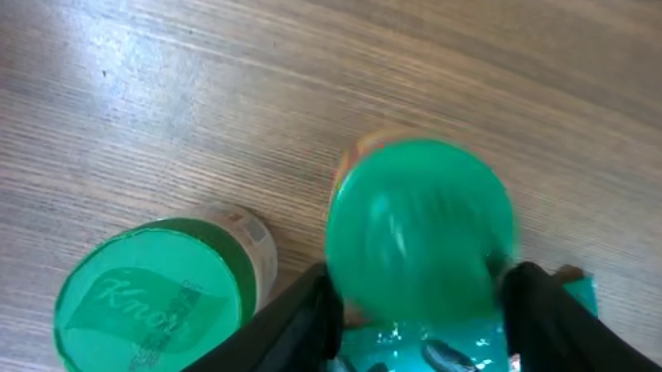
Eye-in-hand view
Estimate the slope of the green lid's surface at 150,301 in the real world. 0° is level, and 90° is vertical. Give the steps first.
Normal (right, down, forward): (-0.07, 0.06, -1.00)
Up: (-0.06, 0.06, -1.00)
Result: 0 deg
